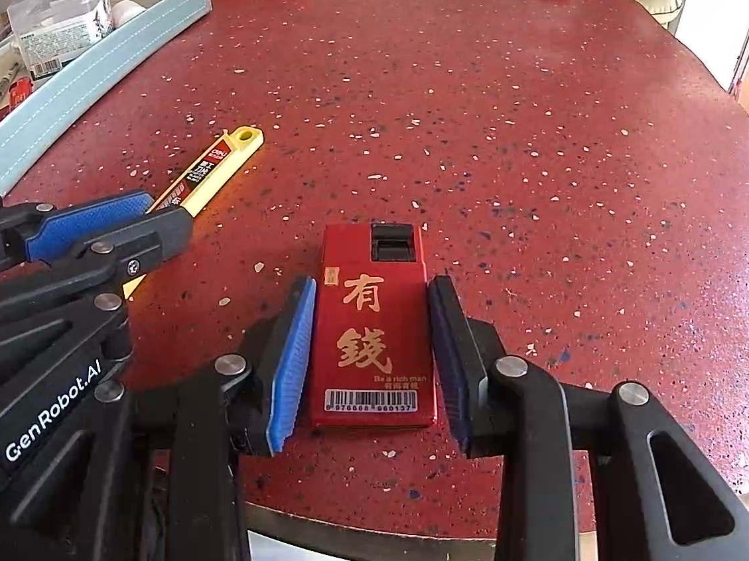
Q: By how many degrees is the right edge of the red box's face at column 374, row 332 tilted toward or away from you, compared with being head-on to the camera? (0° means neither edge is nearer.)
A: 1 degree away from me
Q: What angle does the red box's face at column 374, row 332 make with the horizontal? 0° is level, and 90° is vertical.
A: 1 degree
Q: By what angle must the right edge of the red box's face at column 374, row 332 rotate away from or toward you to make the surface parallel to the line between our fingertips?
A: Turn it 1 degree toward me
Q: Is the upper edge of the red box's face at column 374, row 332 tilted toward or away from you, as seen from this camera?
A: Away from me
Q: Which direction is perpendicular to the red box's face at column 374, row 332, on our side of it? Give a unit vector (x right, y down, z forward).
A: (0.02, -0.53, -0.85)
